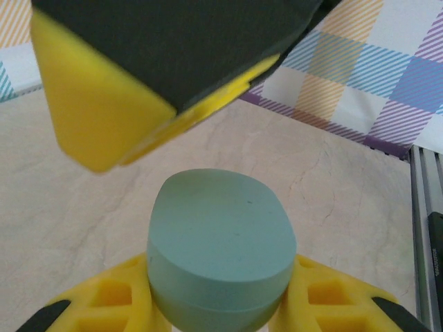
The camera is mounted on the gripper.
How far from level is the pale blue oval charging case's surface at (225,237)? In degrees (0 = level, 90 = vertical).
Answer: 8°.
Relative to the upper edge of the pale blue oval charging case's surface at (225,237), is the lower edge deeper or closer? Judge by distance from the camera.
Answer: Closer.
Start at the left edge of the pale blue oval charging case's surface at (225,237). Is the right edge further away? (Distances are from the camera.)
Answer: Yes.
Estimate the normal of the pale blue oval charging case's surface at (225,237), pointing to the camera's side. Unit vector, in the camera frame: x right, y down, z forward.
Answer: [0.13, -0.83, -0.54]
